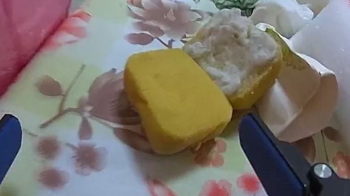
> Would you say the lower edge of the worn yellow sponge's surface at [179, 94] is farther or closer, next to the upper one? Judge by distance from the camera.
closer
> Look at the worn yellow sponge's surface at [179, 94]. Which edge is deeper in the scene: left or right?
right
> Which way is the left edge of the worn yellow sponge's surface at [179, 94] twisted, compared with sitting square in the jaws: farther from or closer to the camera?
closer
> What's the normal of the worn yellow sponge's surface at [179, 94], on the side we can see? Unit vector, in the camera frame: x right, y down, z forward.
[0.28, -0.60, -0.75]
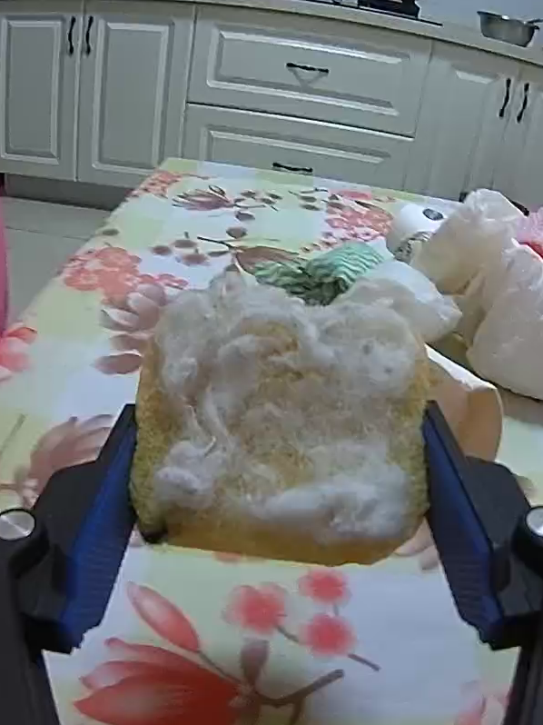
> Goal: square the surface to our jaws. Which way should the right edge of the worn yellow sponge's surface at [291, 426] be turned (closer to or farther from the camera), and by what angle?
turn it 2 deg closer to the camera
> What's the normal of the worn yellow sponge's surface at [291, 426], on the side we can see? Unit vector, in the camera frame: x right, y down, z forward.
[0.04, -0.43, -0.90]
